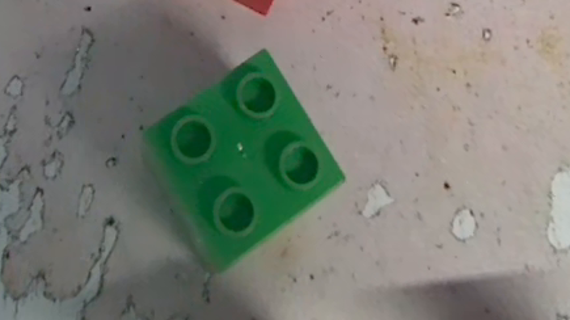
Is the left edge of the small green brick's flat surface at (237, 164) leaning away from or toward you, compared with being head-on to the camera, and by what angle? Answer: 7° toward
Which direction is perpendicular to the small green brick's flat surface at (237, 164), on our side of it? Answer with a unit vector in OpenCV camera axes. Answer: [0.16, -0.12, -0.98]
